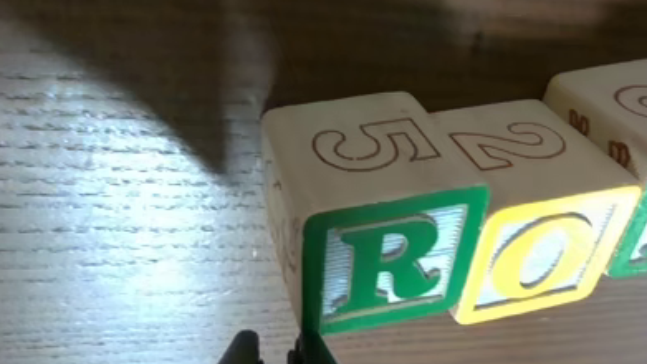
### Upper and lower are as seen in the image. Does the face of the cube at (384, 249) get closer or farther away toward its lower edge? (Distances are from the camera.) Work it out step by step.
Normal (right, down, forward): x=0.26, y=0.53, z=-0.81
Result: Farther away

